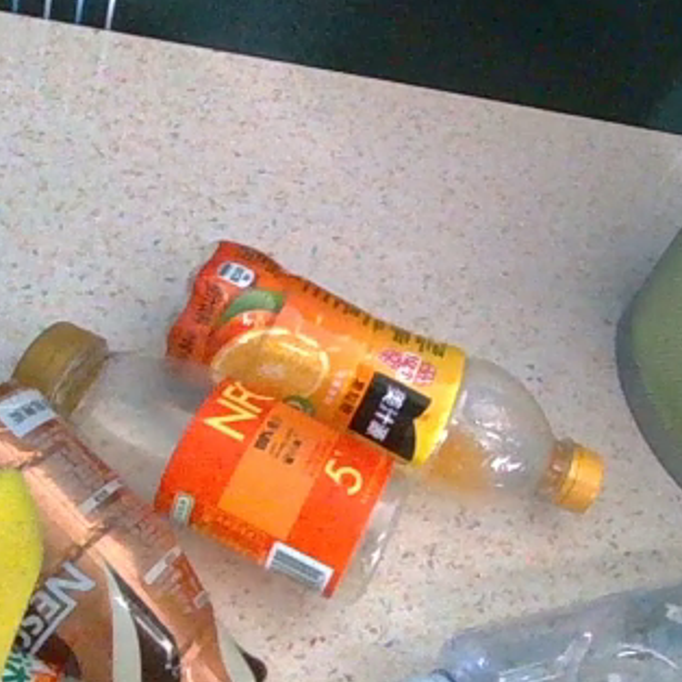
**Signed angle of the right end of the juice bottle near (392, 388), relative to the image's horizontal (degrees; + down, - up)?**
26

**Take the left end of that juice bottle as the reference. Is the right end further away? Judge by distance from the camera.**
yes

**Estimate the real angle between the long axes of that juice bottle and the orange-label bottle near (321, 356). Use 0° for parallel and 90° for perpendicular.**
1°

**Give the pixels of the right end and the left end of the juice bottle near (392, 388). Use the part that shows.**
(599, 489) and (189, 289)

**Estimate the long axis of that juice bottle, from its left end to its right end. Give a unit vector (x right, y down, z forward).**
x=0.89, y=0.44, z=0.10

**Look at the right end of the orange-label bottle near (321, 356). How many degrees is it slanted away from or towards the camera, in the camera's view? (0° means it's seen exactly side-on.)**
4° away

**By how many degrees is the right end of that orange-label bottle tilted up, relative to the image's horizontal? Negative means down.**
-26

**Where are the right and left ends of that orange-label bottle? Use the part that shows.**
(451, 420) and (189, 290)

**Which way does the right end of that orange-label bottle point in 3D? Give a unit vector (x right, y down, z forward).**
x=0.89, y=0.45, z=0.09

